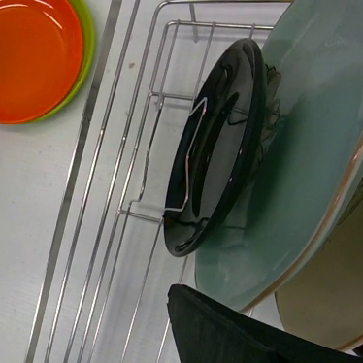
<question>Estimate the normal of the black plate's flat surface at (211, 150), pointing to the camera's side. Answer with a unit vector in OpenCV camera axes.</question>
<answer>(-0.91, -0.27, -0.32)</answer>
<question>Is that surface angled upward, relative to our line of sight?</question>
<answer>yes</answer>
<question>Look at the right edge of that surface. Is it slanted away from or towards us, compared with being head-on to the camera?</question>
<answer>towards us</answer>
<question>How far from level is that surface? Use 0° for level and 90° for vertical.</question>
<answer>61°</answer>
